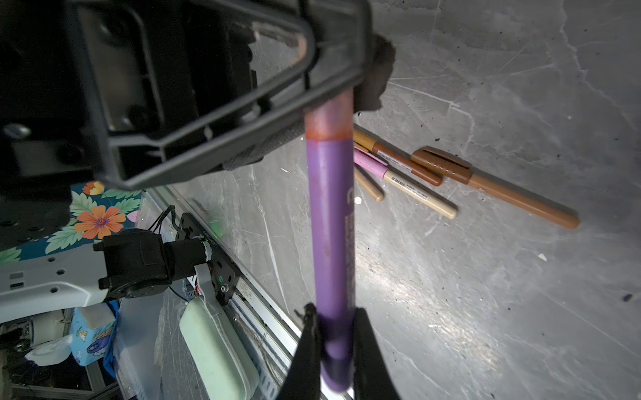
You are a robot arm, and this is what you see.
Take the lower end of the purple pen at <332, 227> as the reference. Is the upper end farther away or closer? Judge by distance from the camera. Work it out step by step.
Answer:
Ends: upper <327, 89>; lower <339, 391>
Axis, lower to upper (right, down, forward): x=-0.05, y=-0.96, z=-0.26
Result: Closer
